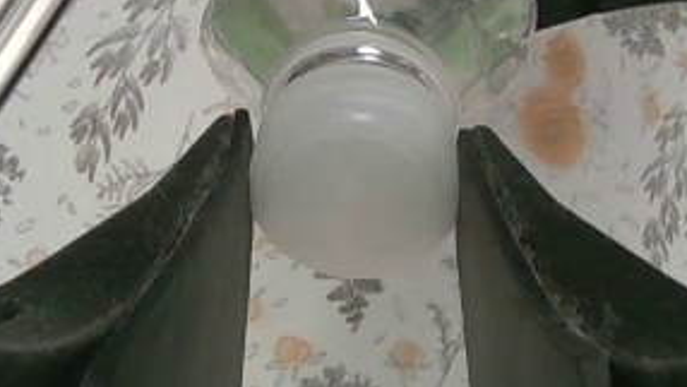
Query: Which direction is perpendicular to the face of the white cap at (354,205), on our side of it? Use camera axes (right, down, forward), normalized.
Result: [-0.05, 0.55, -0.83]
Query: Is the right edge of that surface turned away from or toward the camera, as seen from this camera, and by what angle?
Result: toward the camera by 2°
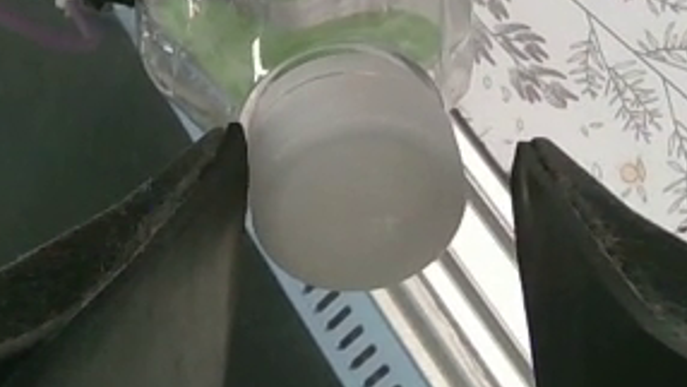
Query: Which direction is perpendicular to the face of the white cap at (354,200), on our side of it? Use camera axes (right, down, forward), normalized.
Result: [0.06, 0.53, -0.85]
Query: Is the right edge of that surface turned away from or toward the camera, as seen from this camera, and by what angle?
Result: away from the camera by 5°
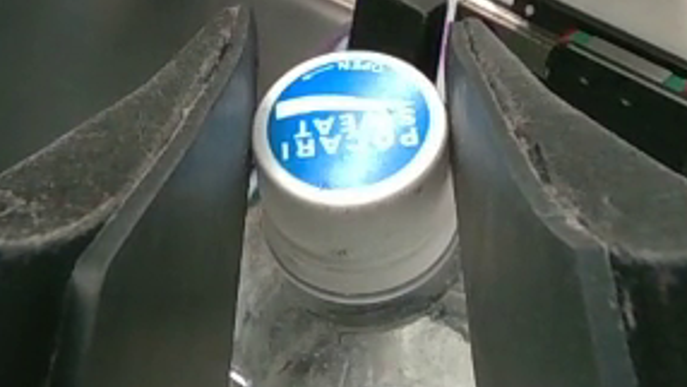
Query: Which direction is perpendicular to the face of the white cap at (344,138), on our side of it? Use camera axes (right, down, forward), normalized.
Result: [-0.09, -0.51, -0.86]
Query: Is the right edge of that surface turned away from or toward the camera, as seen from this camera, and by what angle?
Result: toward the camera by 6°
